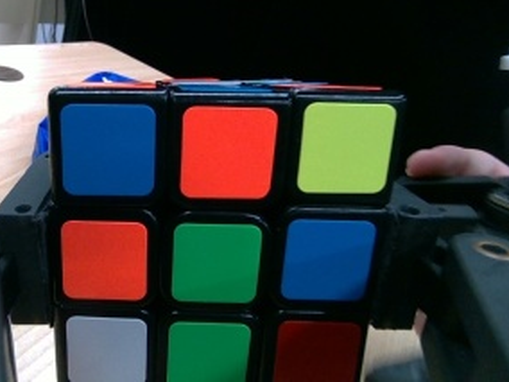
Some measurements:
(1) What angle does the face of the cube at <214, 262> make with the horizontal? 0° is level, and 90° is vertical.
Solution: 73 deg
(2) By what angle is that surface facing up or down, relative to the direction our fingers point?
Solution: 5 deg up
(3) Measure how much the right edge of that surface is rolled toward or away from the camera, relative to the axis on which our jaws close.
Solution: 4 deg toward
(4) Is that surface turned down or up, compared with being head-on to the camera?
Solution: Down
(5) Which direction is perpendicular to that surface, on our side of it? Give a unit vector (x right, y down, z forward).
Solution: [0.17, 0.28, -0.94]
